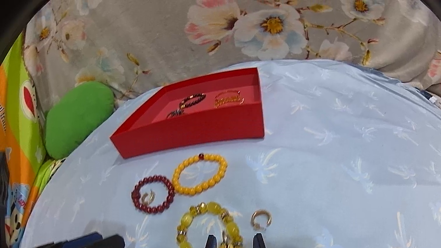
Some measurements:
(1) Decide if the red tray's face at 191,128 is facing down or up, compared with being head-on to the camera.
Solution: down
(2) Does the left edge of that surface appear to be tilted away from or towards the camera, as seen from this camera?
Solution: away
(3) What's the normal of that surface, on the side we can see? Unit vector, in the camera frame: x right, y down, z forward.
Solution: [-0.13, 0.52, -0.84]
